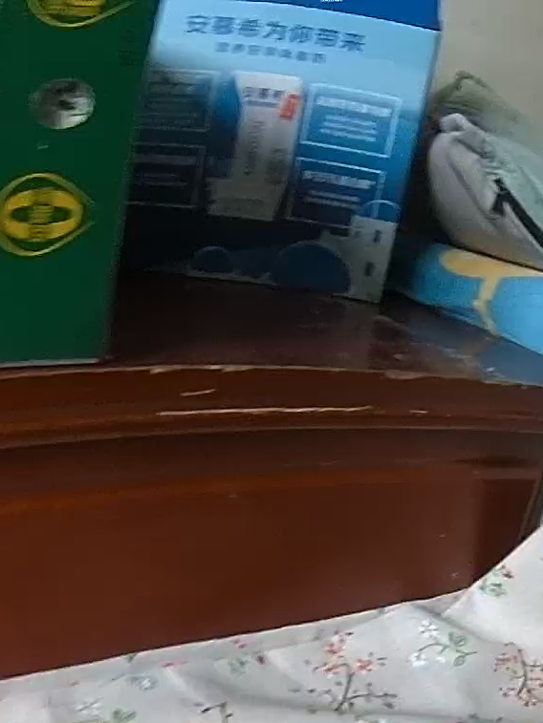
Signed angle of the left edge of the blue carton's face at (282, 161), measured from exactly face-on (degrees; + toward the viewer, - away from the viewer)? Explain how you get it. Normal (right, down, forward): [-0.01, 0.24, -0.97]
Result: 0
